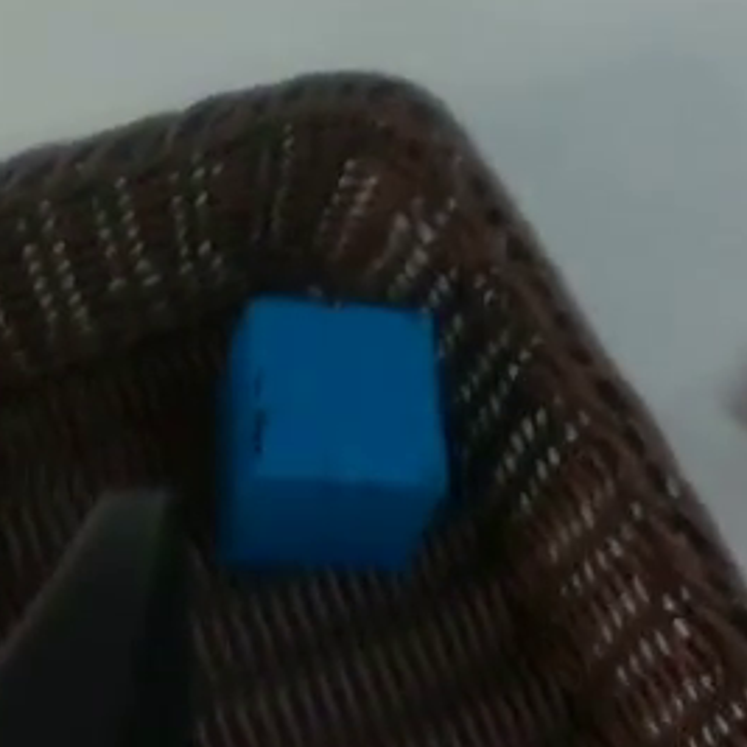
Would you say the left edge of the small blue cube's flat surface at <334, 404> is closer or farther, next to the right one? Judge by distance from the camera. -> closer
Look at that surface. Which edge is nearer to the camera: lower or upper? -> lower
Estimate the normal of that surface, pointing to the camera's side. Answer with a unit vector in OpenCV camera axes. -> (0.22, -0.45, -0.86)
